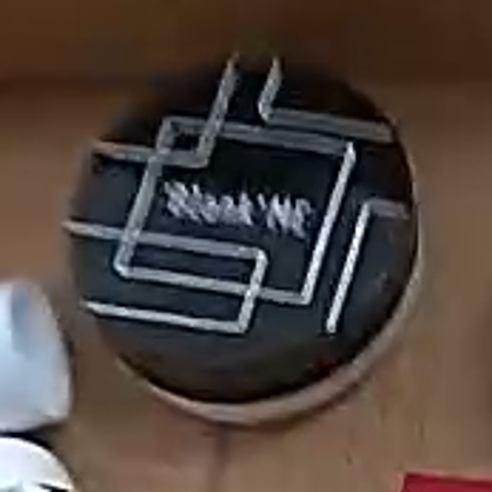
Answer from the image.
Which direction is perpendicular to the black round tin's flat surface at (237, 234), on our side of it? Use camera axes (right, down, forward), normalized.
x=-0.23, y=-0.43, z=-0.87

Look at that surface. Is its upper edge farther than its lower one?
yes

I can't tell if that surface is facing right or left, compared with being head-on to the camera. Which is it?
left

